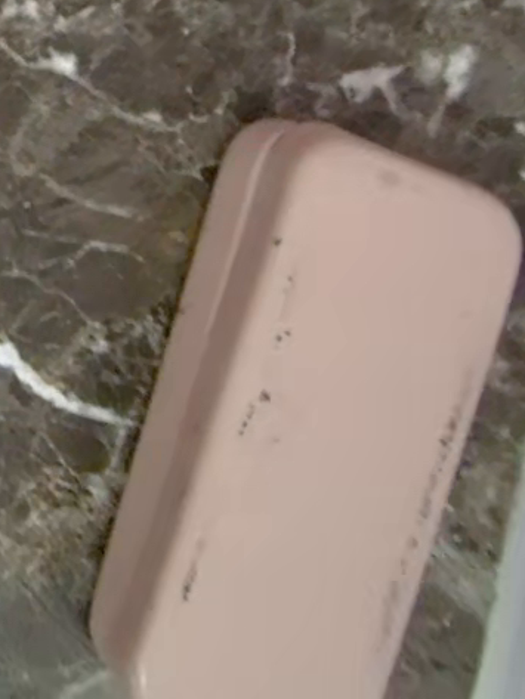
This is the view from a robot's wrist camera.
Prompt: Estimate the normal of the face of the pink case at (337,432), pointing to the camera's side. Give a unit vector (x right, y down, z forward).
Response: (0.53, 0.36, -0.77)

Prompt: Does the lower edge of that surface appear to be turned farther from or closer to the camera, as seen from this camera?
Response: farther from the camera

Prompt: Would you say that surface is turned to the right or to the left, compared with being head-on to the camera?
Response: to the right

